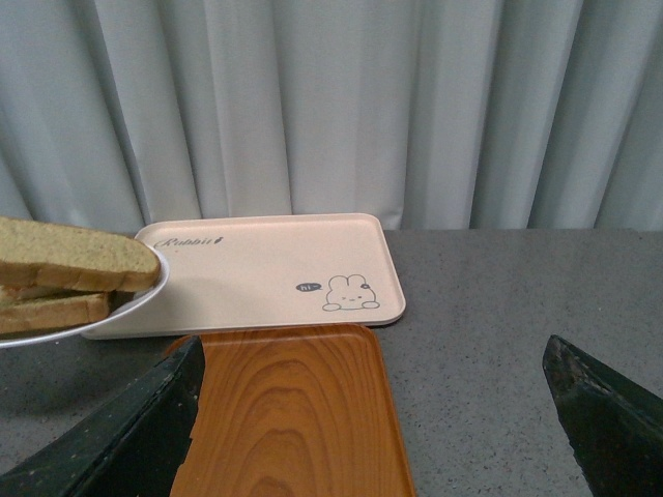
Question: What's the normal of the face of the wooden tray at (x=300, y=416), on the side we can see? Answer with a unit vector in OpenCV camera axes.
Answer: x=-0.02, y=-0.86, z=-0.51

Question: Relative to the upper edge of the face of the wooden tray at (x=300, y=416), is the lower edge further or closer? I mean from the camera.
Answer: Closer.

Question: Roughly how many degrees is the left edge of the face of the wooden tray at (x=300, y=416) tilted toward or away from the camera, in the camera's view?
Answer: Away from the camera by 5°.

